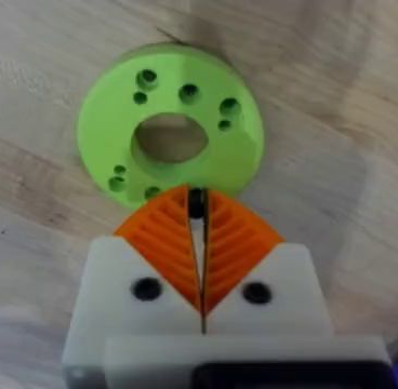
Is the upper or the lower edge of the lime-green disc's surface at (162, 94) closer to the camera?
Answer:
The upper edge
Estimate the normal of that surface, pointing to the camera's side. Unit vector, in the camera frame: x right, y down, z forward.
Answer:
[0.01, 0.57, -0.82]
